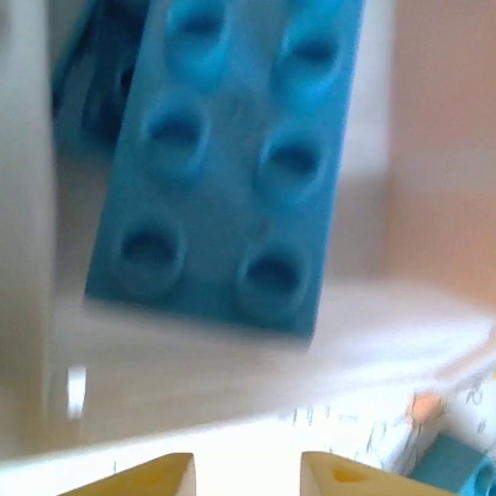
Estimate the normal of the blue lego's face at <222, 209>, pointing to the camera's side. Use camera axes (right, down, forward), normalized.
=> x=0.09, y=-0.25, z=-0.97
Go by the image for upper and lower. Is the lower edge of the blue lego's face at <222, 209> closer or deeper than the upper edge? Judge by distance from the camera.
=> closer
